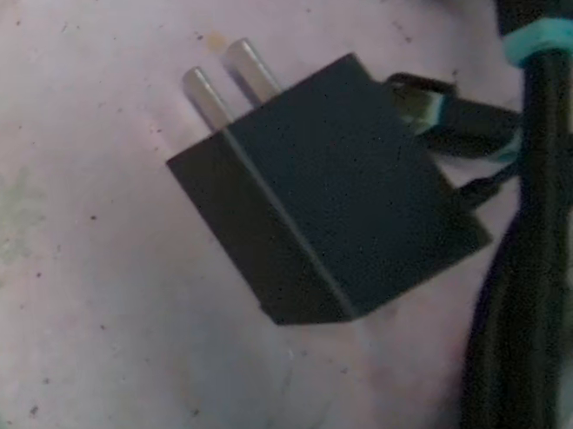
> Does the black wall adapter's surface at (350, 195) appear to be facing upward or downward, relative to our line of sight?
Upward
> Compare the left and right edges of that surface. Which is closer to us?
The left edge
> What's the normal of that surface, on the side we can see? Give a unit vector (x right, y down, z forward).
x=0.57, y=-0.24, z=-0.79
